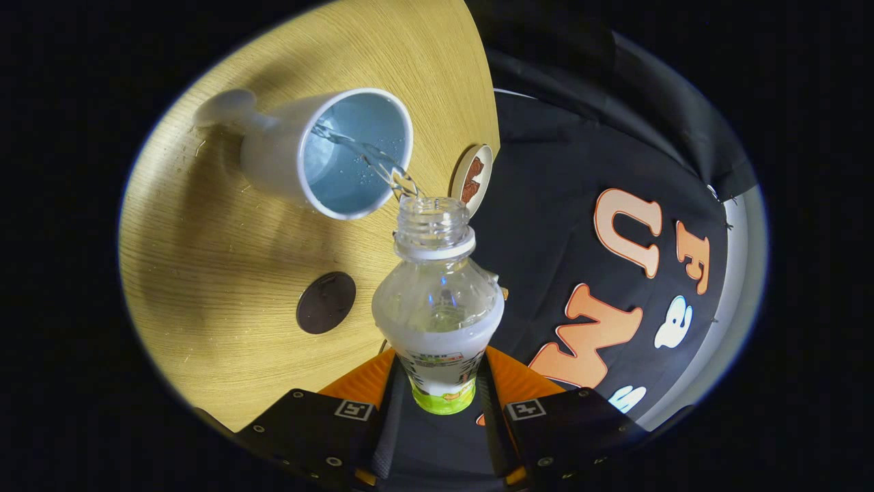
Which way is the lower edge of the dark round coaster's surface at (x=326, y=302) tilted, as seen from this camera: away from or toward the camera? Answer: Away from the camera.
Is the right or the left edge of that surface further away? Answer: The right edge.
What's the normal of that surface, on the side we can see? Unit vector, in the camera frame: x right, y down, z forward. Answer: [0.84, 0.40, -0.36]
